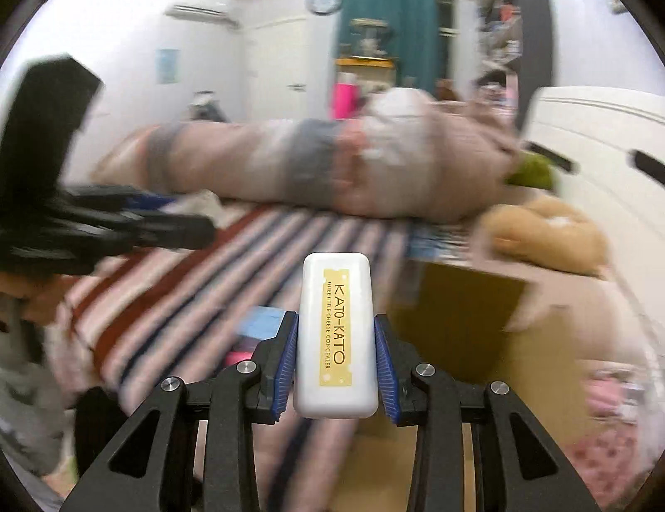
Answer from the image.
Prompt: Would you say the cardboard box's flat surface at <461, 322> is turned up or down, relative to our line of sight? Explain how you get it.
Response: Normal (right, down, forward): x=-0.41, y=0.50, z=-0.76
Result: down

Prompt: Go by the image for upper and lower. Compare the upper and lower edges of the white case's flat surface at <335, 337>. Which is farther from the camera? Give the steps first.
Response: Normal (right, down, forward): x=-0.03, y=-0.65, z=-0.76
Result: upper

